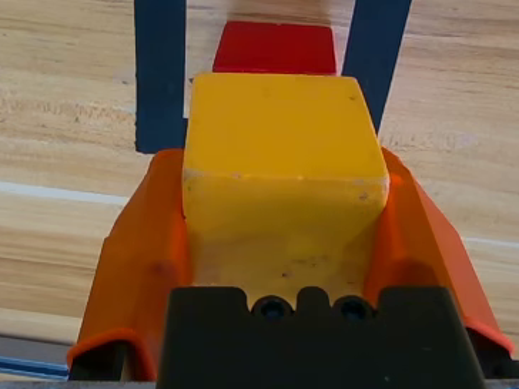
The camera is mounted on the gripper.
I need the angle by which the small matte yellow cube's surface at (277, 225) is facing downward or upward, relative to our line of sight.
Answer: 40 degrees down
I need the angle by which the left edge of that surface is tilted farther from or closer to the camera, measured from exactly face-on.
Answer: 3 degrees closer
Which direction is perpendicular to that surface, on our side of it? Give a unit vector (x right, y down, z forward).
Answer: [0.01, 0.60, -0.80]
